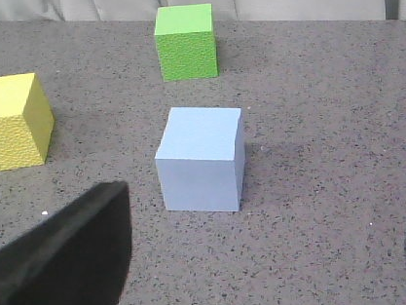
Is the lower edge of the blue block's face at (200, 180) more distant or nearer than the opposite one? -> more distant
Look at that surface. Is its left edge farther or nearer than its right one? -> farther
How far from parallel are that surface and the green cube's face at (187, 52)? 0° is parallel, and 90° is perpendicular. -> 9°
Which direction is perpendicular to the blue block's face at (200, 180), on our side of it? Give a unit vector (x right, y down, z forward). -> [-0.14, 0.71, -0.69]
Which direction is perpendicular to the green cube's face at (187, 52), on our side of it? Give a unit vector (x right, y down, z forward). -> [0.02, 0.71, -0.71]
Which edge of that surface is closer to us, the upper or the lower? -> the upper edge
